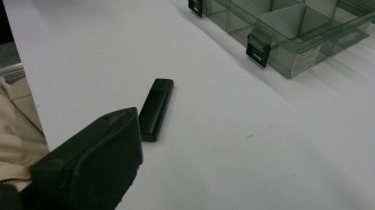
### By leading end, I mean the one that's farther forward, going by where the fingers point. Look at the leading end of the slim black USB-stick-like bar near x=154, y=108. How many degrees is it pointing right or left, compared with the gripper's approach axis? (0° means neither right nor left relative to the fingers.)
0°

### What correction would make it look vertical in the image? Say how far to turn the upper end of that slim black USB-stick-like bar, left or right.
turn it 18° left

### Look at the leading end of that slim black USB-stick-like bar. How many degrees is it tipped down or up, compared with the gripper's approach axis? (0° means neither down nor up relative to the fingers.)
27° up

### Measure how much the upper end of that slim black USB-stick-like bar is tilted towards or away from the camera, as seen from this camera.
41° away from the camera

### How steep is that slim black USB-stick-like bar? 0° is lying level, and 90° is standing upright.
2°

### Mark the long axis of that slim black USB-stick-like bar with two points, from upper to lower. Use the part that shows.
x=164, y=77 and x=144, y=140

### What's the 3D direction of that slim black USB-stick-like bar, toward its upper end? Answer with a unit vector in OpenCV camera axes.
x=0.14, y=-0.72, z=0.68

